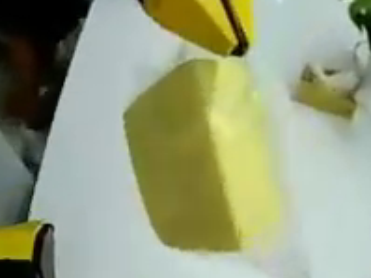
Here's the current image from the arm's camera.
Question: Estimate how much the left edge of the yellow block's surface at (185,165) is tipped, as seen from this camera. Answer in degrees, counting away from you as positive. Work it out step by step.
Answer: Normal (right, down, forward): (-0.75, 0.12, -0.65)
Result: 49

